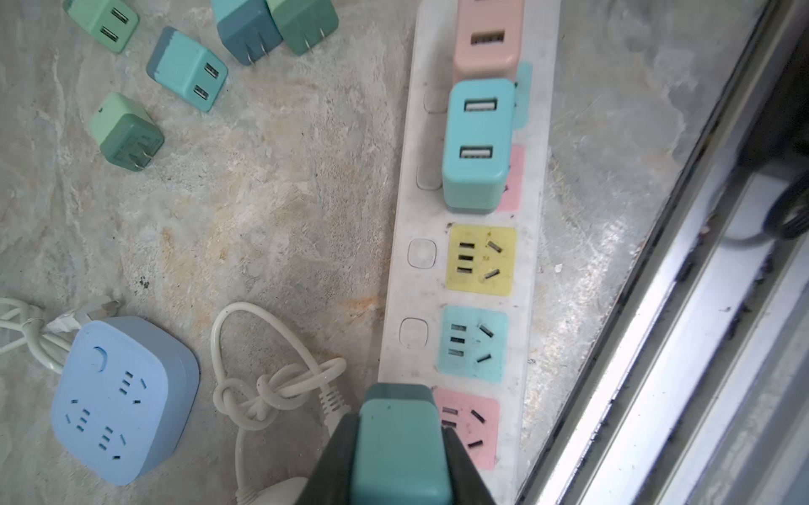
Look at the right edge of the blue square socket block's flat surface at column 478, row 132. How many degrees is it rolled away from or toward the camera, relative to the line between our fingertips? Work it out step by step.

Normal (right, down, forward): (-0.20, -0.11, -0.97)
Line between the fingertips: (1.00, 0.00, 0.06)
Result: 15° toward

